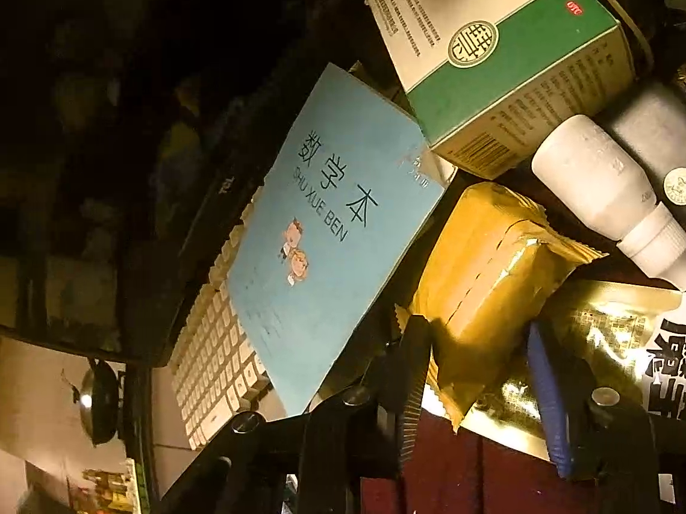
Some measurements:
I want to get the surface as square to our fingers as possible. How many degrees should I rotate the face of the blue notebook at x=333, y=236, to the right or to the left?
Turn it to the right by 30°.
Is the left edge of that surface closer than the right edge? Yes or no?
No.
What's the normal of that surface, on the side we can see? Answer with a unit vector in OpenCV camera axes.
[-0.75, -0.05, -0.66]
